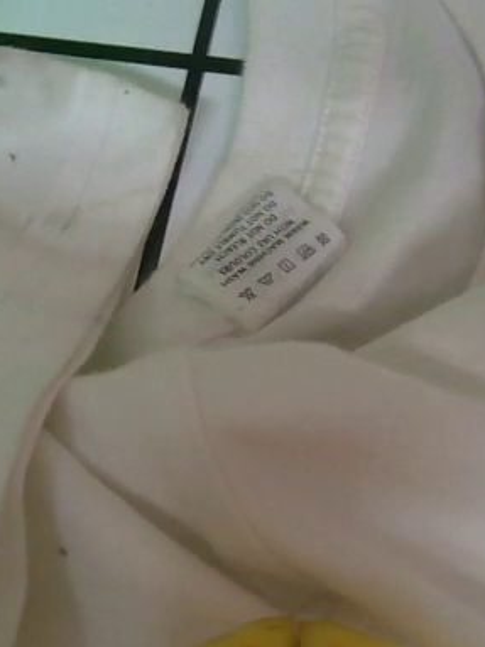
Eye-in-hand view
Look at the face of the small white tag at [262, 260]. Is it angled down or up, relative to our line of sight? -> Up
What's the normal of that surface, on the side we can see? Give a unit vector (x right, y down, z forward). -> (-0.16, -0.33, -0.93)
